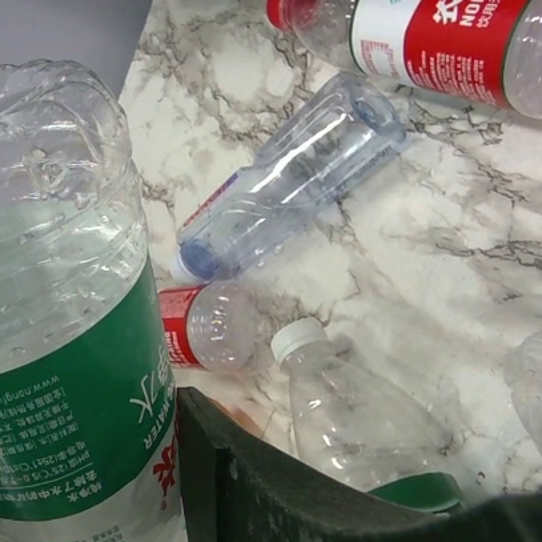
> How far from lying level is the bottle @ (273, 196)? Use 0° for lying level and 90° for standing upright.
4°
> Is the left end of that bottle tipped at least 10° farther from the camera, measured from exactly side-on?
yep
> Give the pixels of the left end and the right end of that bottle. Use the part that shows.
(177, 281) and (385, 97)
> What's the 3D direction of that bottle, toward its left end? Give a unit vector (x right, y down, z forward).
(-0.70, 0.56, 0.45)
